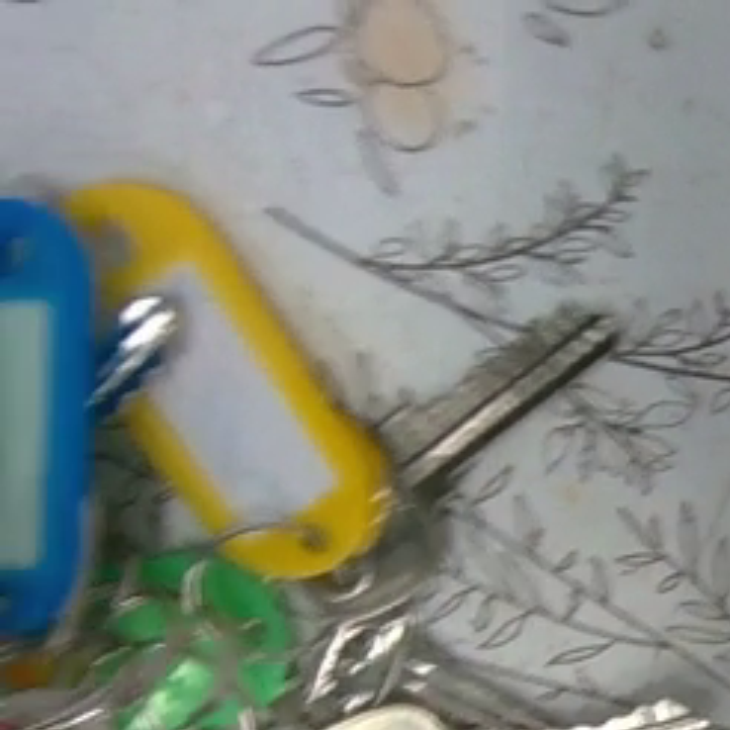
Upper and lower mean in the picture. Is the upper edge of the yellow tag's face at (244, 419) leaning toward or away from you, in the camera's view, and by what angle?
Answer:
Toward me by 4 deg
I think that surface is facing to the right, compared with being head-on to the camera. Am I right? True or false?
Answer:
False
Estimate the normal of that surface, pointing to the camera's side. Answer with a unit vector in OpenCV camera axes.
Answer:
x=-0.44, y=0.00, z=-0.90
